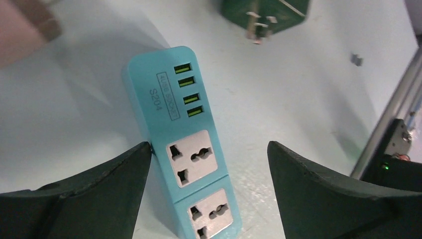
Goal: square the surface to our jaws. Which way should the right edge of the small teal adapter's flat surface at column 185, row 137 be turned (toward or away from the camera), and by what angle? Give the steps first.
Normal (right, down, forward): [0.46, 0.04, -0.88]
Line between the fingertips: [1.00, 0.00, 0.00]
Result: Turn it toward the camera by 28 degrees

